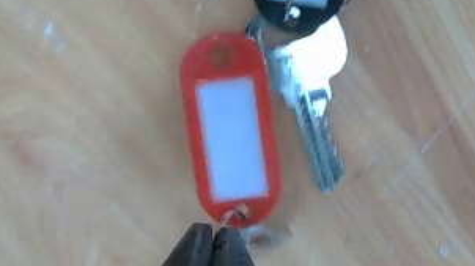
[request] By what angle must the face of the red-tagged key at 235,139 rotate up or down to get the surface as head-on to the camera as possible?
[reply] turn it 18 degrees up
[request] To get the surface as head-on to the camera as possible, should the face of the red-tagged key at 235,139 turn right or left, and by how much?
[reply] turn it 1 degree left
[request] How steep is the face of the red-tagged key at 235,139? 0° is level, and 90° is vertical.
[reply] 6 degrees
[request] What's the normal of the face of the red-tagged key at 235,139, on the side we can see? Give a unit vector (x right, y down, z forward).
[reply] (0.02, 0.30, -0.95)
